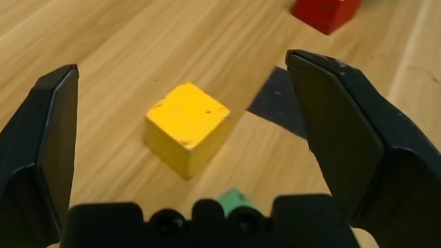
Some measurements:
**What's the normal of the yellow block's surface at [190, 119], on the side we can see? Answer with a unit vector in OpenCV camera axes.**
(0.13, -0.55, -0.82)

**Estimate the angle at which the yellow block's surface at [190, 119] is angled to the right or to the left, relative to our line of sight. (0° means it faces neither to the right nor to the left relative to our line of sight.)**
5 deg to the right

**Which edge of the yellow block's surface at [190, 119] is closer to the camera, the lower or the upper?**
The lower edge

